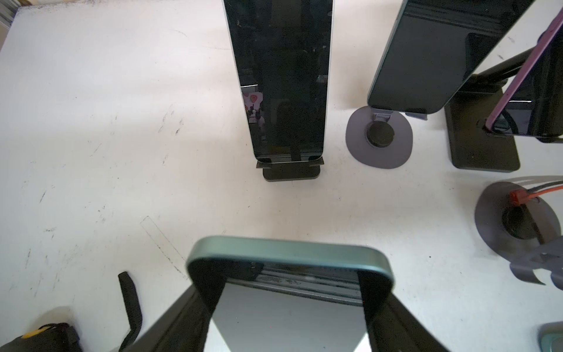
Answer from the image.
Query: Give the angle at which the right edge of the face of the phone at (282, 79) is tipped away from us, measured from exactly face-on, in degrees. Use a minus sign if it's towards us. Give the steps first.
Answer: Normal (right, down, forward): [-0.01, 0.69, -0.73]
Result: 0
